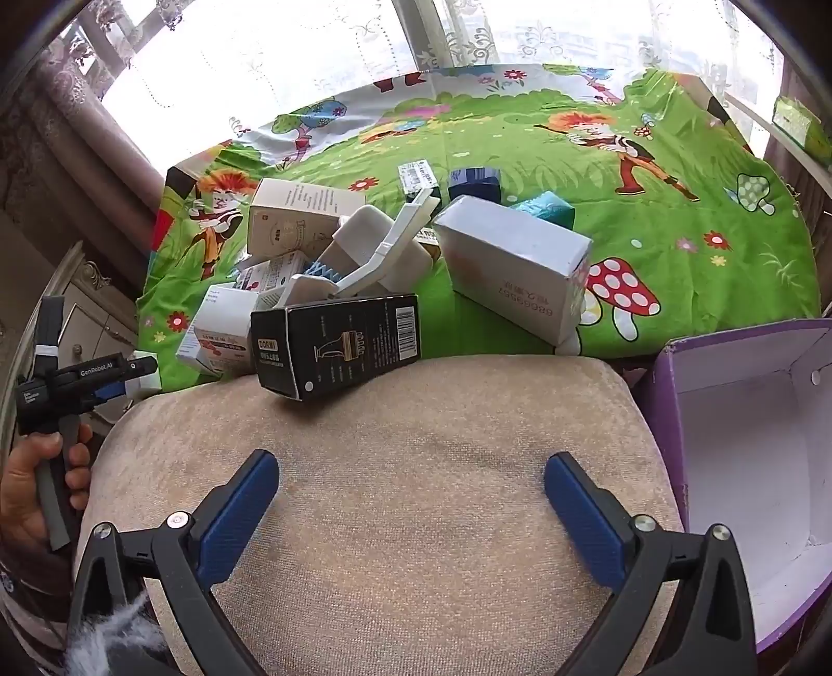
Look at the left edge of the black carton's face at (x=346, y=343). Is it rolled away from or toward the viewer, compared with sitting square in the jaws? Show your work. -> Normal (right, down, forward): (0.77, 0.02, -0.64)
Line between the fingertips: (1.00, 0.00, 0.02)
Result: Toward the viewer.
